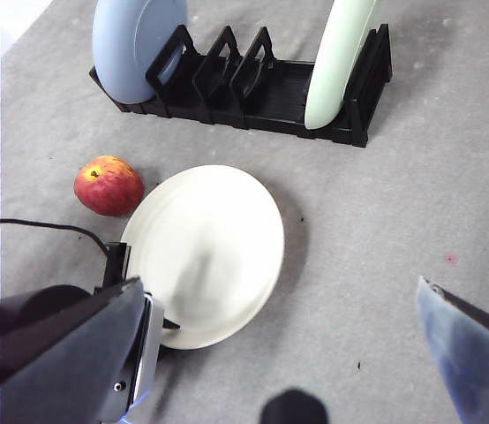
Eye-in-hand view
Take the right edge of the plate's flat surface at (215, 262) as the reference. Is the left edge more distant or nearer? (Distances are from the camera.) more distant
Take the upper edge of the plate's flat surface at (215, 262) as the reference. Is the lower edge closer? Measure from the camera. yes
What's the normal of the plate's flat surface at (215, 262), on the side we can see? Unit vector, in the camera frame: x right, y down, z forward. x=-0.36, y=-0.46, z=-0.81
